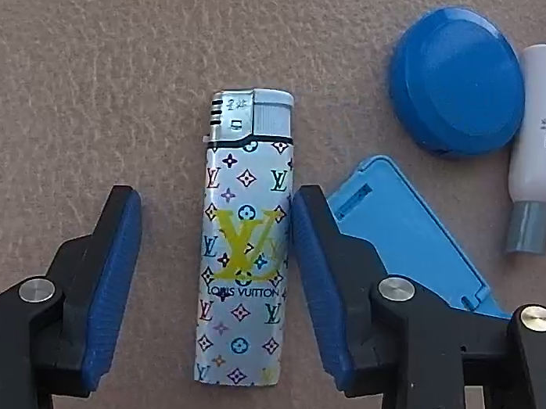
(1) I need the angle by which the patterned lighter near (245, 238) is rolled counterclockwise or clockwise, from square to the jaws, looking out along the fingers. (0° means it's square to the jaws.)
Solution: 4 deg clockwise
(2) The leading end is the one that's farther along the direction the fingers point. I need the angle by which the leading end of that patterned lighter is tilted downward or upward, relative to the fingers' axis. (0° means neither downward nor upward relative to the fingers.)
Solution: 61 deg upward
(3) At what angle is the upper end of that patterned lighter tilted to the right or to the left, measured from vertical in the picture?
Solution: 4 deg to the right
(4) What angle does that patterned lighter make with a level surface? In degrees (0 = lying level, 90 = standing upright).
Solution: 5 deg
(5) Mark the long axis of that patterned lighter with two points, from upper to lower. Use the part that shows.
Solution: (254, 88) and (233, 386)
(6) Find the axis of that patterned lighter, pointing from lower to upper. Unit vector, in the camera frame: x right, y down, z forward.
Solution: x=0.06, y=-1.00, z=-0.03
